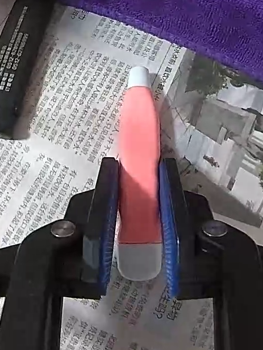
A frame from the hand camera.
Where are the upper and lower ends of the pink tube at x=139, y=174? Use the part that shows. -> x=138, y=66 and x=139, y=280
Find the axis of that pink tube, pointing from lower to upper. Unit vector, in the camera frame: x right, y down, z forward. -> (0.00, -0.96, 0.27)
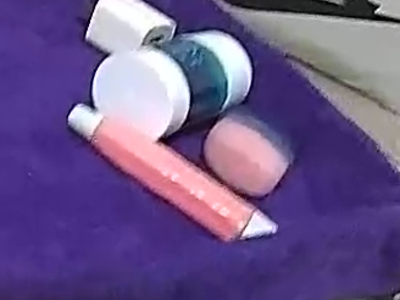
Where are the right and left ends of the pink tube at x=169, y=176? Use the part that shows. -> x=264, y=244 and x=71, y=113
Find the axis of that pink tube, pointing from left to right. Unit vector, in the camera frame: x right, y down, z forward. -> (0.84, 0.54, -0.09)
